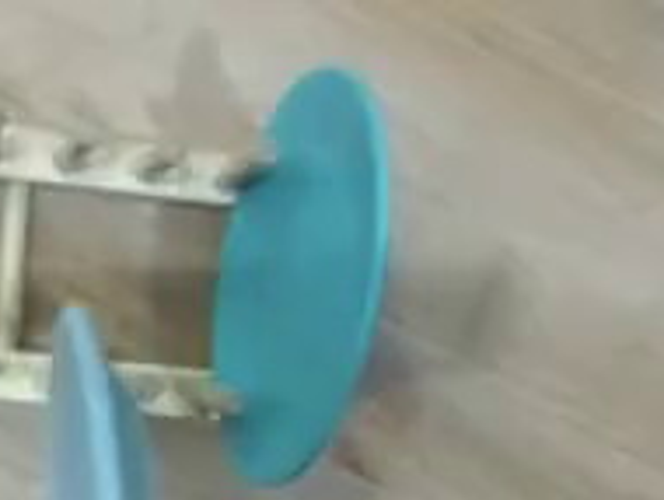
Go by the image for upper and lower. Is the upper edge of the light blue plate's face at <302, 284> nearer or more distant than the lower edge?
More distant

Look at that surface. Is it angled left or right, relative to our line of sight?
Left

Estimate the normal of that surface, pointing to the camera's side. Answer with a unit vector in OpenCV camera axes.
[-0.90, -0.15, -0.40]

